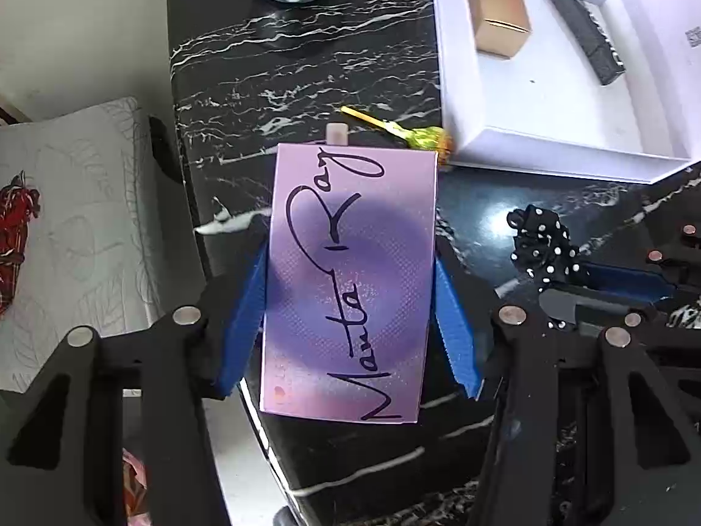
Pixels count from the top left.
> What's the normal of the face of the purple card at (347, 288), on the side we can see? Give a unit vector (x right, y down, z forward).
[-0.01, 0.05, -1.00]
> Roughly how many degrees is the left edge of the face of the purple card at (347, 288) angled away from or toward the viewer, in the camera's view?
Away by 1°.
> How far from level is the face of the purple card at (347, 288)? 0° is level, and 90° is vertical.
10°.
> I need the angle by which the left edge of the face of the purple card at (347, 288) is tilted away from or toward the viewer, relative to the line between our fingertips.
Away by 2°.
